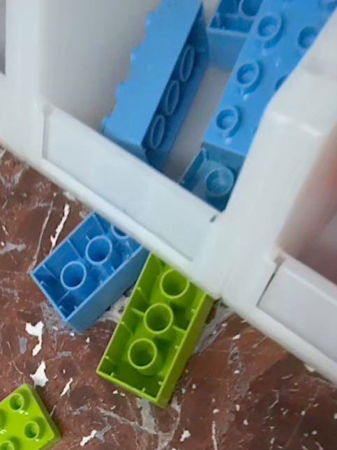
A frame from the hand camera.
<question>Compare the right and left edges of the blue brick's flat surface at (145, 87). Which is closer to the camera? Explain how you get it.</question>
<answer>Normal (right, down, forward): (-0.16, -0.45, -0.88)
Result: Right.</answer>
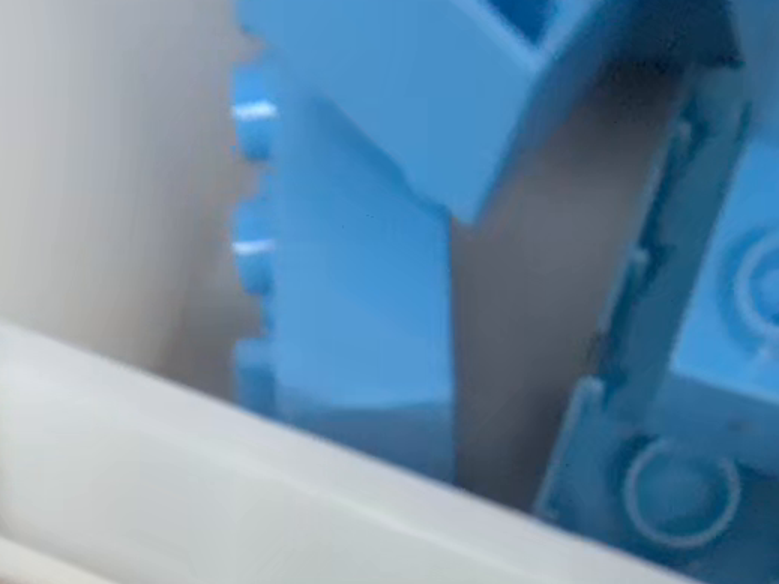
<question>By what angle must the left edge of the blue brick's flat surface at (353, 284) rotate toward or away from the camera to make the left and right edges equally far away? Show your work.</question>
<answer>Normal (right, down, forward): (-0.08, -0.52, -0.85)
Result: Turn it toward the camera by 8°.</answer>
